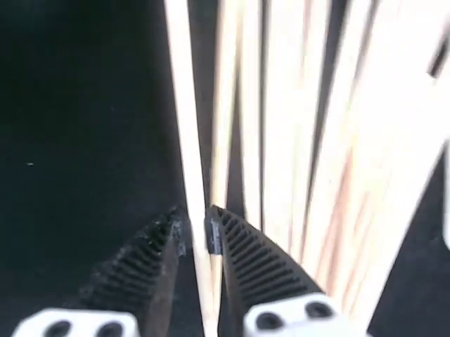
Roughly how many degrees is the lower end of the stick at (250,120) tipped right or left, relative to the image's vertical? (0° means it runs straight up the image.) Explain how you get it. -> Ends: lower (251,229); upper (249,0)
Result: 1° right
